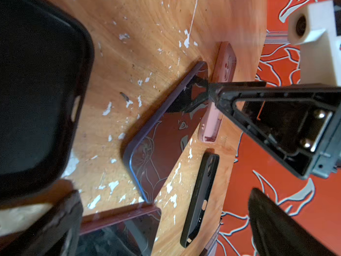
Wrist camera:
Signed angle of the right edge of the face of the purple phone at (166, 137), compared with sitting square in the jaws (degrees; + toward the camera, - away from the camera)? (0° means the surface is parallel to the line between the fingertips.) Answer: -53
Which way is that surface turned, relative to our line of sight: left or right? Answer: Right
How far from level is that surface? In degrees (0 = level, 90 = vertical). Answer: 1 deg
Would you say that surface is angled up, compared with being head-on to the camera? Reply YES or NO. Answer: NO
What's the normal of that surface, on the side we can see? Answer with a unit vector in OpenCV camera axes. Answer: x=0.83, y=0.26, z=-0.49
